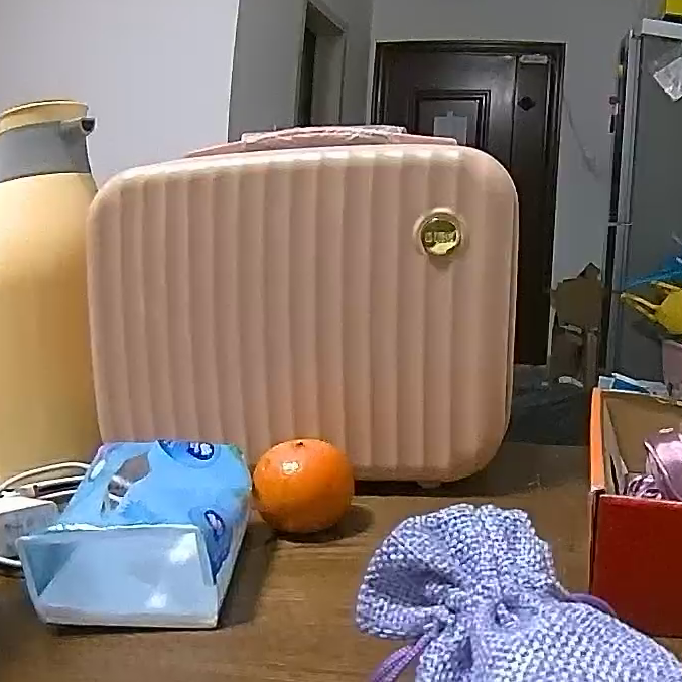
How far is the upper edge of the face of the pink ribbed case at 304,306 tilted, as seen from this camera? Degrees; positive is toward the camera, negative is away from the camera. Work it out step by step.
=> Normal (right, down, forward): x=-0.19, y=0.15, z=-0.97
Result: 6
